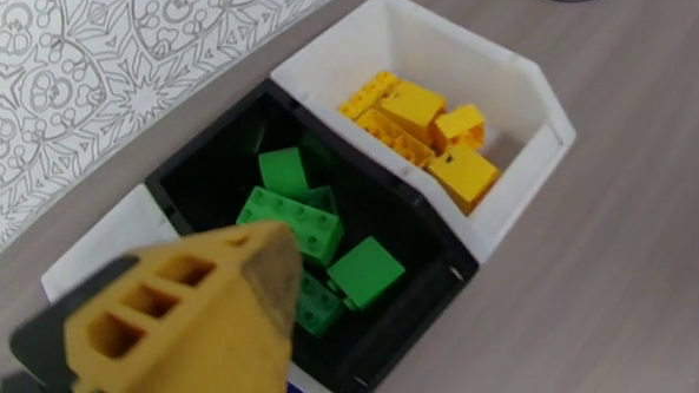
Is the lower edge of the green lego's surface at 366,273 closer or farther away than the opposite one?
Closer.
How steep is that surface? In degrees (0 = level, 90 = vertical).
2 deg.
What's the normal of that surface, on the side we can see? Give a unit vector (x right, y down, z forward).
(-0.16, -0.47, -0.87)
